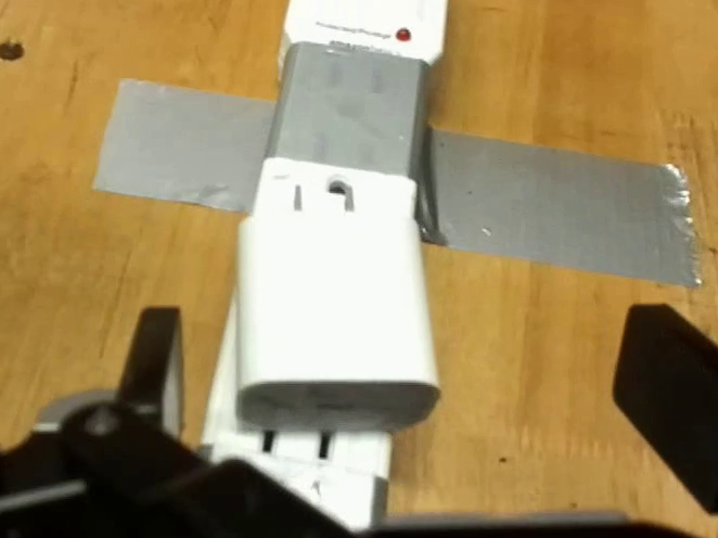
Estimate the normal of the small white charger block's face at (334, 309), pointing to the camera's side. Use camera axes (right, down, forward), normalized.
x=0.13, y=-0.57, z=-0.81
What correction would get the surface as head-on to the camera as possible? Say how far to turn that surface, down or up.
turn it 32 degrees down
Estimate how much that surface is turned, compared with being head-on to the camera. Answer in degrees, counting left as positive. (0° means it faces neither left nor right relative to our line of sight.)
-7
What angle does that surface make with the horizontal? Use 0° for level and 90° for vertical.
3 degrees
